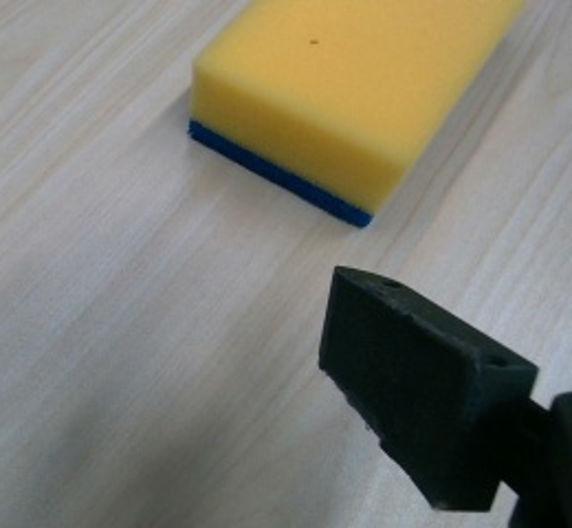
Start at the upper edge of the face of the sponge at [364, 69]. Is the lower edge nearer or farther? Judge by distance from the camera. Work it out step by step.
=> Normal (right, down, forward): (0.23, -0.40, -0.89)
Result: nearer
